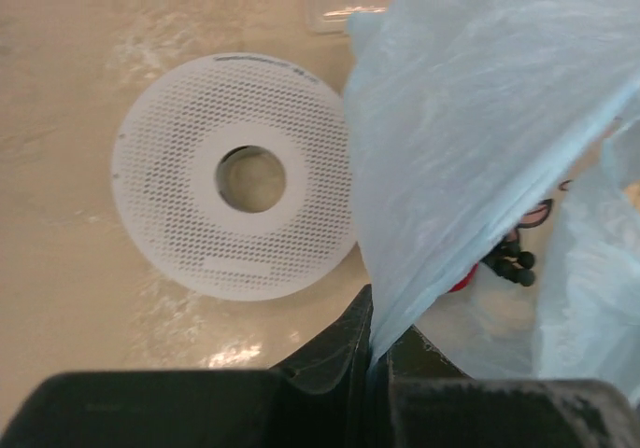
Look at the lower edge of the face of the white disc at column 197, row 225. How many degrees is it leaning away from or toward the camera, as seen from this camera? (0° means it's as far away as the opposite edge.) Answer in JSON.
{"direction": "away", "degrees": 4}
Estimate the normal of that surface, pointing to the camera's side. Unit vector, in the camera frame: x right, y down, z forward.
(0.06, 0.06, -1.00)
